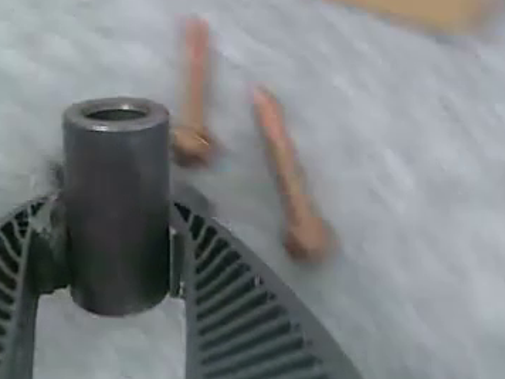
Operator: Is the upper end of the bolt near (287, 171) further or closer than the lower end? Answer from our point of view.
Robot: further
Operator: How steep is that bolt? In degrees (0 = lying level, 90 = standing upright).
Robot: 6°
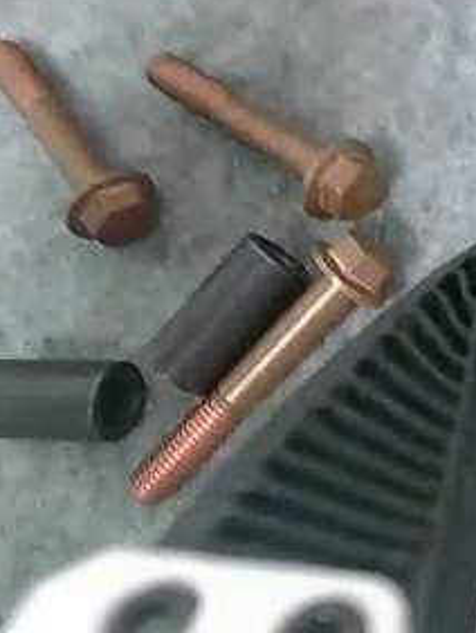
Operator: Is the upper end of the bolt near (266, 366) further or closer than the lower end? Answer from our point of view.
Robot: closer
